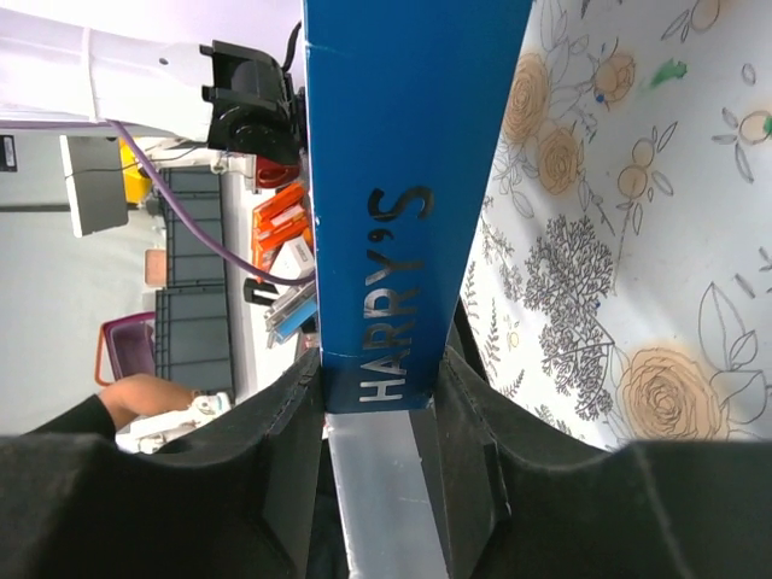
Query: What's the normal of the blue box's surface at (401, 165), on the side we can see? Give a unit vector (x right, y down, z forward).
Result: x=0.11, y=0.70, z=-0.71
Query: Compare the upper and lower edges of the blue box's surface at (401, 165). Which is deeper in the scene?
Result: the lower edge
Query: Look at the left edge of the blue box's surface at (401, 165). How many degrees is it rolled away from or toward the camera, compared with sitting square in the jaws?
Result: 7° toward the camera
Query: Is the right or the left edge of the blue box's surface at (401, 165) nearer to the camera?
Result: the left edge
